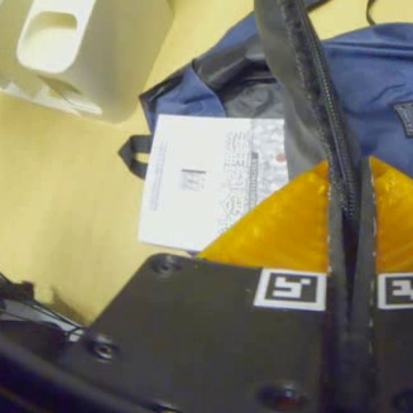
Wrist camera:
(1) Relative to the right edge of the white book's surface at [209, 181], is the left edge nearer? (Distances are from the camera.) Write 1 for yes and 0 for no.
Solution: 0
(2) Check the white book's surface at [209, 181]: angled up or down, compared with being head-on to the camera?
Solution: up
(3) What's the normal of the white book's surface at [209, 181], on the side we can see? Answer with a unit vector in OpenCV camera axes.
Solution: (-0.39, -0.24, -0.89)
